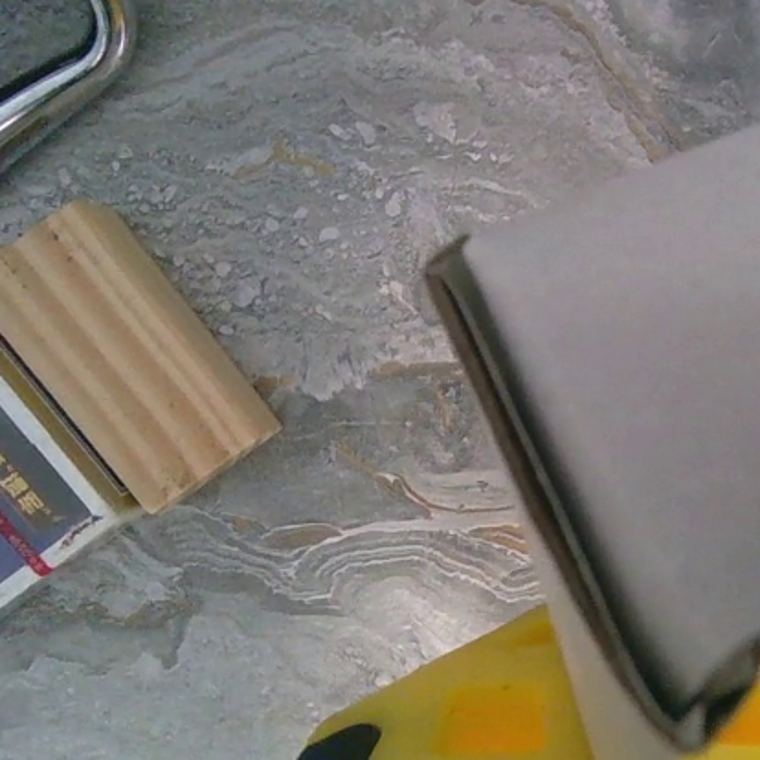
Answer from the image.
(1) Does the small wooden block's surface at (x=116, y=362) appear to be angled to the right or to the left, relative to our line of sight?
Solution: left
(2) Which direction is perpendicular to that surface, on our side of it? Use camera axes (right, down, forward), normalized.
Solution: (-0.20, 0.06, -0.98)
